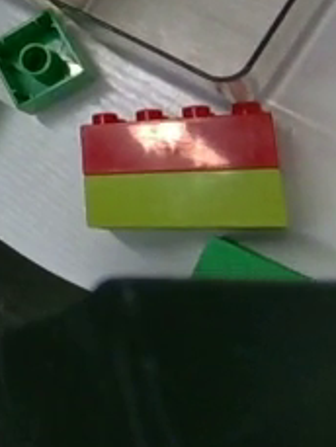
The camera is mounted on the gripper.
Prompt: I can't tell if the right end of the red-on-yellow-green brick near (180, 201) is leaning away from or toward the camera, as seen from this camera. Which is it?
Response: Toward the camera.

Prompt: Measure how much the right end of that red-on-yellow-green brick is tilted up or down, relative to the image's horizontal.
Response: Up by 1°.

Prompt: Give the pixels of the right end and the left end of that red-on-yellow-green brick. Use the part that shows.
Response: (284, 200) and (85, 202)

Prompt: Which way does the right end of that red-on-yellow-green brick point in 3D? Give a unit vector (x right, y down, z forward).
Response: (0.99, -0.04, -0.16)

